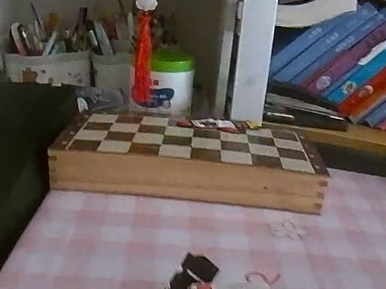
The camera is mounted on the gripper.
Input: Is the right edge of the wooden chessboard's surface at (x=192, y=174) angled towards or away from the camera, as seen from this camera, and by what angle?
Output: towards by 2°
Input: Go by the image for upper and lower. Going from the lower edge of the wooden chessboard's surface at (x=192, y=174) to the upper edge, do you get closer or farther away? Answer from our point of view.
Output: closer
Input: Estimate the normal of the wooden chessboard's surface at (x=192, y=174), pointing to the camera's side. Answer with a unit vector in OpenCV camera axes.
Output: (-0.03, 0.24, -0.97)
